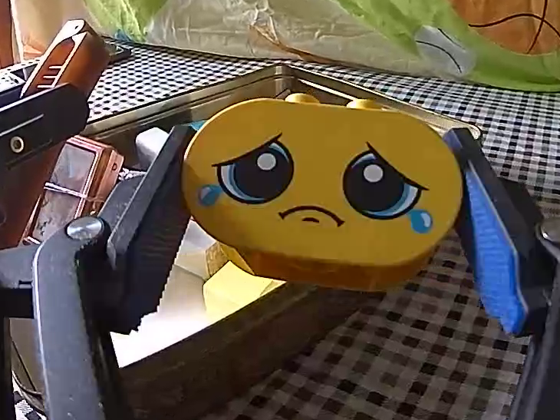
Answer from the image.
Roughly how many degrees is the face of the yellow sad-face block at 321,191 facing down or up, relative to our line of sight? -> Up by 20°
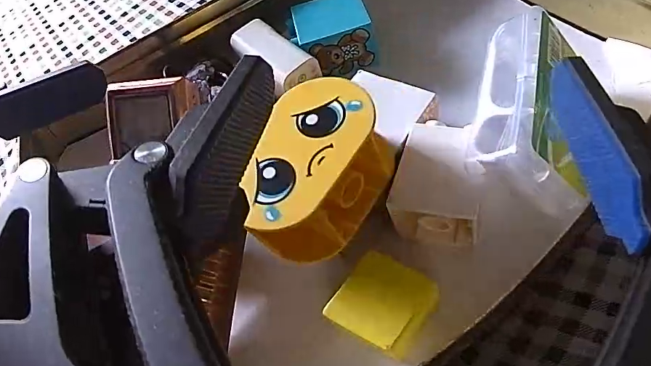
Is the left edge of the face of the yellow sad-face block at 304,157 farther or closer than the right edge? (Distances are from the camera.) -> Farther
